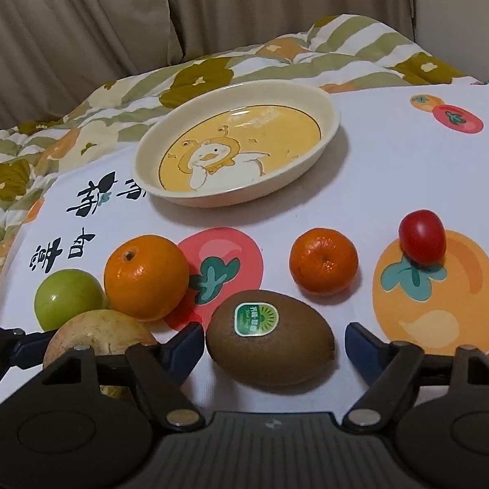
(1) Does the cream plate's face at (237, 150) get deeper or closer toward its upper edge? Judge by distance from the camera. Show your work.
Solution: Normal (right, down, forward): [-0.26, -0.59, -0.77]
Result: Deeper
